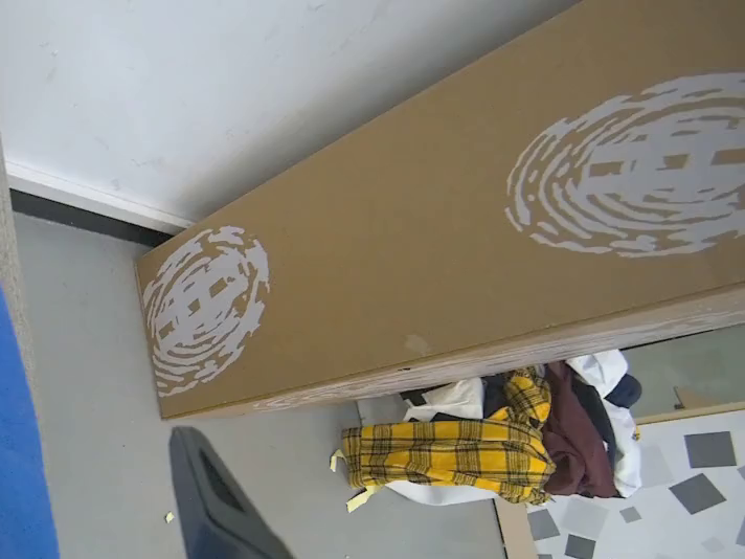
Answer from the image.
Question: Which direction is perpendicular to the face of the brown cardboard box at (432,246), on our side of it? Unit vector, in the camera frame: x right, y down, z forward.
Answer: (-0.42, -0.18, -0.89)

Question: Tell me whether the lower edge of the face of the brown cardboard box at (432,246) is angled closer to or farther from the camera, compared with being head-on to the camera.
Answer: Closer to the camera.

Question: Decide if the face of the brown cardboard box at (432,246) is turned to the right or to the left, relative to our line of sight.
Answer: To the left.

